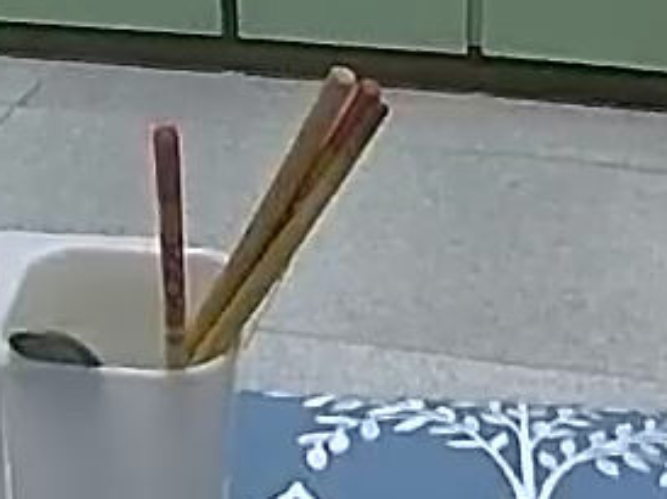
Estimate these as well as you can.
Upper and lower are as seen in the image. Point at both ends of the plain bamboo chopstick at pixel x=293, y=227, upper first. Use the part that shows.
x=383, y=92 and x=200, y=360
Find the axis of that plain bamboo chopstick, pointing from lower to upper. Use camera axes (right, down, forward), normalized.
[0.47, -0.64, -0.61]
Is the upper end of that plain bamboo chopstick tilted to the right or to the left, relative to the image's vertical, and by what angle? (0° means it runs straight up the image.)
To the right by 34°
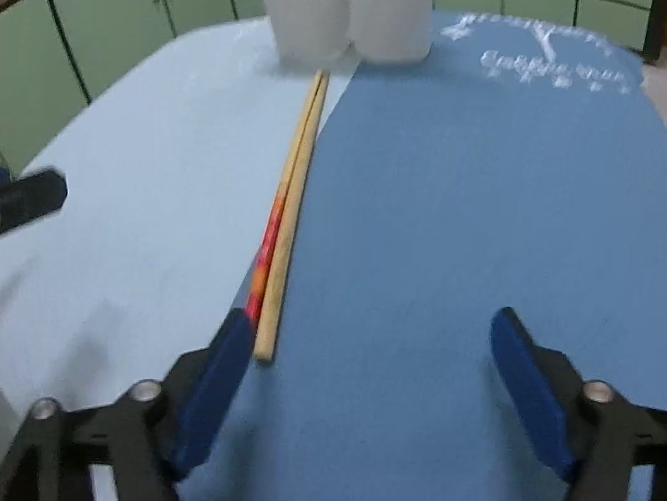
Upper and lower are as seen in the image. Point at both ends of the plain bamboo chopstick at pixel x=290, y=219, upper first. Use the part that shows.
x=325, y=78 and x=262, y=362
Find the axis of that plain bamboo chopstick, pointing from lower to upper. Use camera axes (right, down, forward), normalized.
[0.08, -0.76, 0.64]
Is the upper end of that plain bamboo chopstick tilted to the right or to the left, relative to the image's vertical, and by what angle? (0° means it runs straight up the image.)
To the right by 12°
